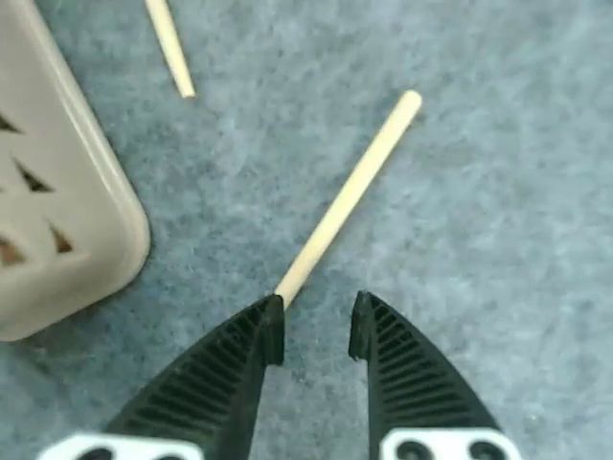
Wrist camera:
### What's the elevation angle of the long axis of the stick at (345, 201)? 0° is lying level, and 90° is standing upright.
3°

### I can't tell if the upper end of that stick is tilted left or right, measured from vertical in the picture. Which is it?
right

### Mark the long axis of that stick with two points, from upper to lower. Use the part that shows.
(417, 93) and (278, 304)

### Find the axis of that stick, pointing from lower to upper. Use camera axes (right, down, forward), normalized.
[0.53, -0.82, -0.21]

